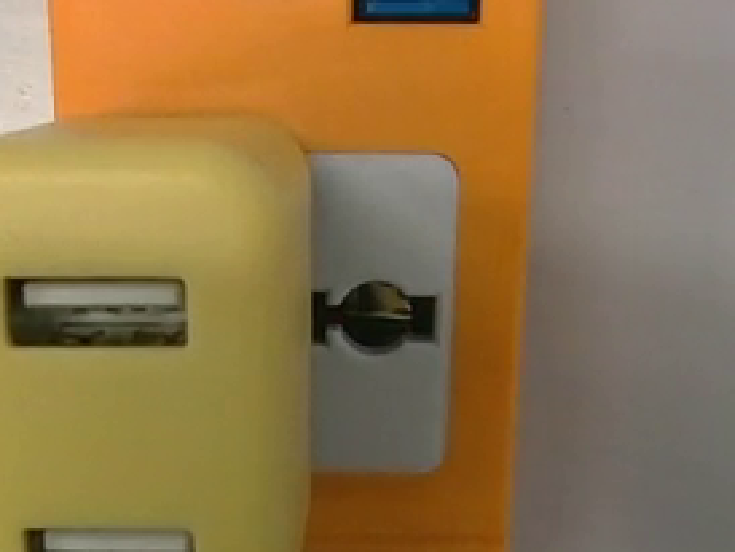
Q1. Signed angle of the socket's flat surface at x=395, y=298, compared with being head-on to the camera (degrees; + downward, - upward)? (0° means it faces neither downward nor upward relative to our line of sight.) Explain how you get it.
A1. Normal (right, down, forward): (0.02, 0.14, -0.99)
Result: 9

